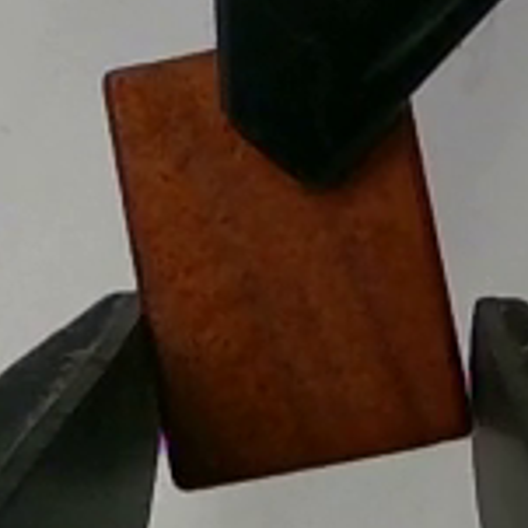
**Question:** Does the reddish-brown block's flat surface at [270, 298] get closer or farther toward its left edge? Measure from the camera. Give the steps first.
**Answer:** Normal (right, down, forward): x=-0.18, y=0.14, z=-0.97
Result: Farther

